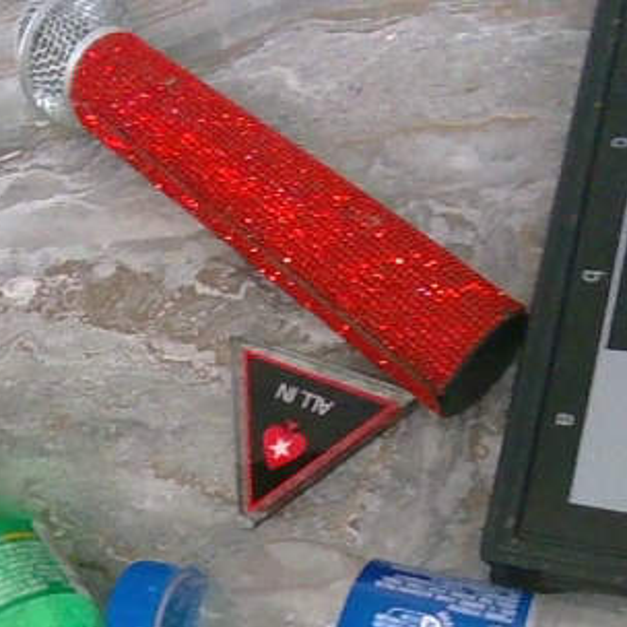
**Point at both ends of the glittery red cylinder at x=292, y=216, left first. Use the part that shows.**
x=81, y=57 and x=486, y=363

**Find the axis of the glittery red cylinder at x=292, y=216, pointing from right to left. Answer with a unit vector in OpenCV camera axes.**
[-0.69, -0.55, 0.47]

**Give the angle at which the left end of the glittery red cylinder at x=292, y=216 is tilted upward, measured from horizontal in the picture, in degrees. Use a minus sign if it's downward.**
37

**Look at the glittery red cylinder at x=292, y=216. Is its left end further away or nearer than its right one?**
further away

